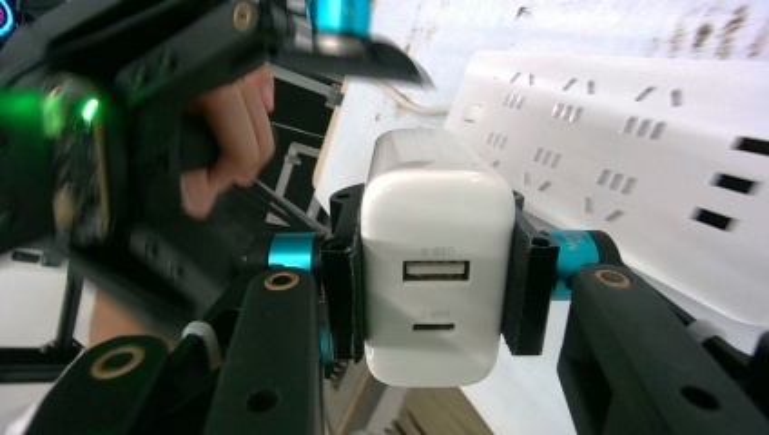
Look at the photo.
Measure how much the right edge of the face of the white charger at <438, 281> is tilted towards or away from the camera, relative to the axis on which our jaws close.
1 degree towards the camera.
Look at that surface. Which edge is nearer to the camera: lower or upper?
The upper edge.
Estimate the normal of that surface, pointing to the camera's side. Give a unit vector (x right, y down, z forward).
x=0.00, y=0.30, z=-0.95
